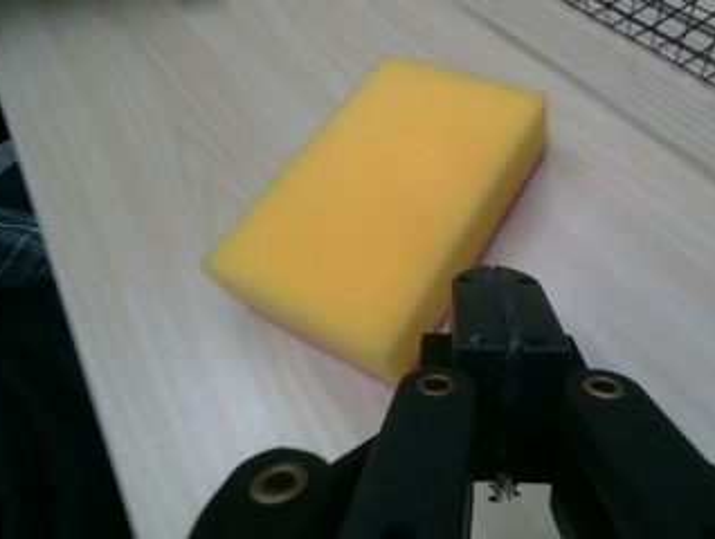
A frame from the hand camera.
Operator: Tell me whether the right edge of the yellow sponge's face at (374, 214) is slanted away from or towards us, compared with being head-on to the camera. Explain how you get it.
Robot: Normal (right, down, forward): (-0.27, -0.49, -0.83)
Result: Towards.
